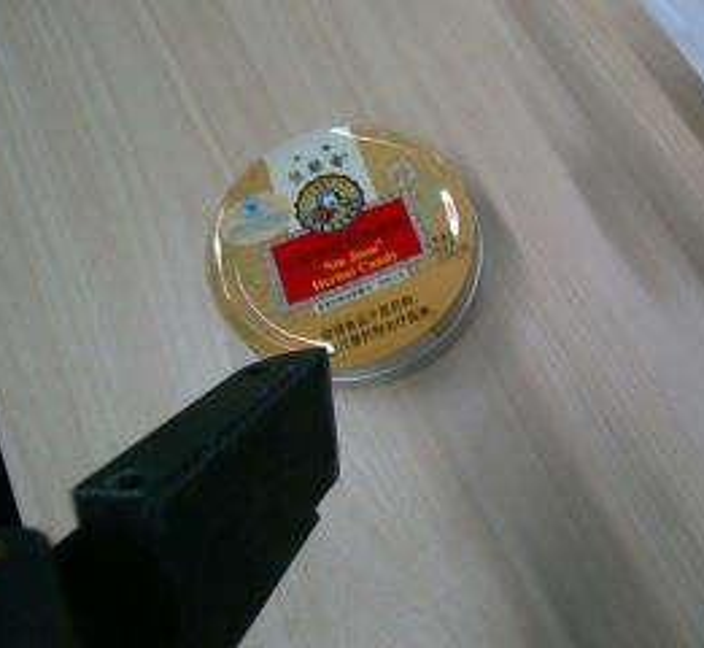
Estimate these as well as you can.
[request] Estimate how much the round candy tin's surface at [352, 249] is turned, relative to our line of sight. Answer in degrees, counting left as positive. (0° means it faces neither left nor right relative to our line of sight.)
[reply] 19
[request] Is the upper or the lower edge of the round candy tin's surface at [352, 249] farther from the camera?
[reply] Upper.
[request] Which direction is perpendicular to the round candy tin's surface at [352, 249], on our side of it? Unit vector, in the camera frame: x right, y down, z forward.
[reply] (-0.31, -0.31, -0.90)
